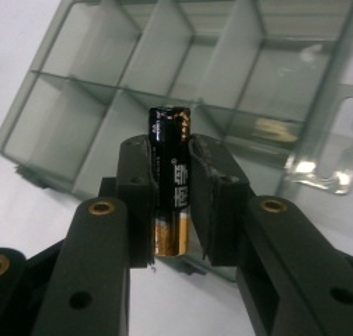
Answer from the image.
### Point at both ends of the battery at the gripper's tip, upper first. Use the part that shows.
<170, 105> and <173, 255>

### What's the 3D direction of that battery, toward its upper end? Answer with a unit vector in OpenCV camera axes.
[-0.02, -0.99, -0.16]

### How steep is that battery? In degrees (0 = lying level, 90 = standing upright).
25 deg

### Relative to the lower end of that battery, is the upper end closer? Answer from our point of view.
yes

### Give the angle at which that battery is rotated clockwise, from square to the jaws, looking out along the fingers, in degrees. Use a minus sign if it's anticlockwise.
-2

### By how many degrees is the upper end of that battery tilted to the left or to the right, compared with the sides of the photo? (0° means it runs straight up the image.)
left by 1 deg

